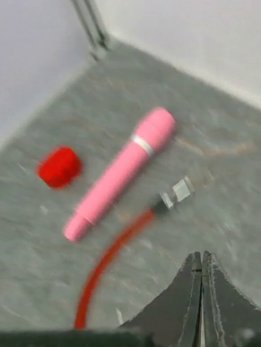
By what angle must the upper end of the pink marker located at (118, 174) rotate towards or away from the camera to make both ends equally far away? Turn it towards the camera by 11°.
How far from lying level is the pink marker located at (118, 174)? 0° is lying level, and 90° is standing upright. 4°.
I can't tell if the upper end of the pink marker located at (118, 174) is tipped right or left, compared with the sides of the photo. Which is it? Right.
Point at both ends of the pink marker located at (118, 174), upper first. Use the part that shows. (168, 112) and (67, 238)
